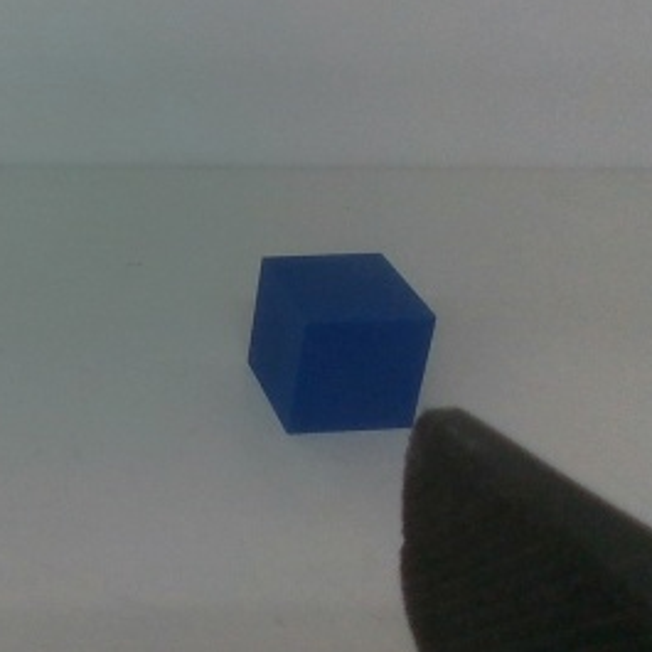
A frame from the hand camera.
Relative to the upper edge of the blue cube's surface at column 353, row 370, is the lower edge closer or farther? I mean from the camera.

farther

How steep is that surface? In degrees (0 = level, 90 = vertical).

87°

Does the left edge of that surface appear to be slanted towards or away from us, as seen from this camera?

towards us

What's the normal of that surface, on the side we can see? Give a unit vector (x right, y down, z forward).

(0.29, 0.58, -0.76)

